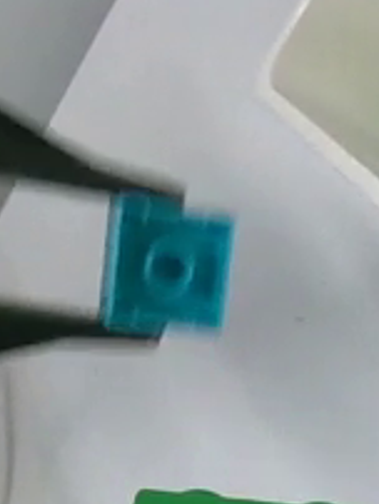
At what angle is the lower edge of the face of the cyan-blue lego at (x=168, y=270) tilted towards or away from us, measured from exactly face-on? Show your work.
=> Normal (right, down, forward): [0.15, -0.04, -0.99]
Result: towards by 1°
